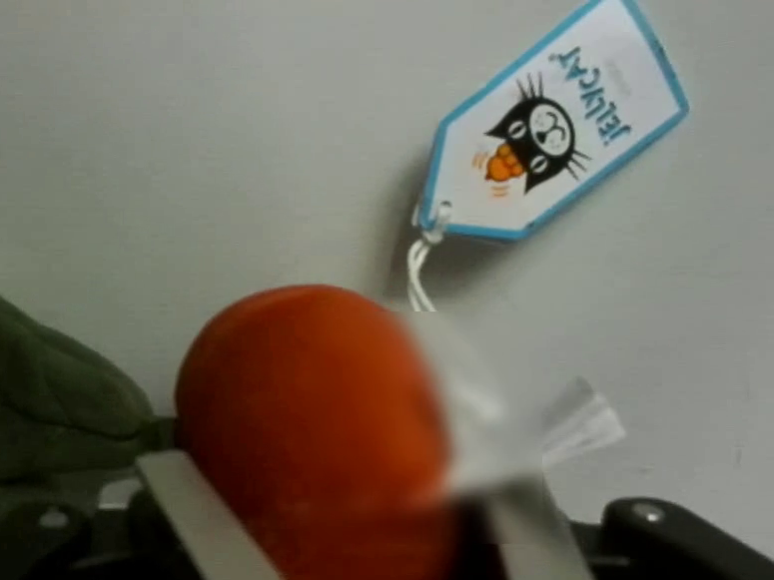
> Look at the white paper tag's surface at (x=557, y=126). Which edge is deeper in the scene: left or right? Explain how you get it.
Normal (right, down, forward): [0.08, 0.48, -0.87]
Result: The right edge
